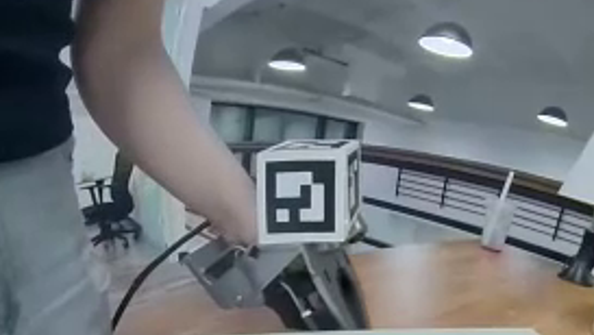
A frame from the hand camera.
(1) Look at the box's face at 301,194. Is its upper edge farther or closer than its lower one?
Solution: Farther.
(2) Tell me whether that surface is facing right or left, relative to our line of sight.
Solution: Left.
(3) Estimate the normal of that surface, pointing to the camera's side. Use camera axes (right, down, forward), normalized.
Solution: (-0.28, -0.22, -0.94)
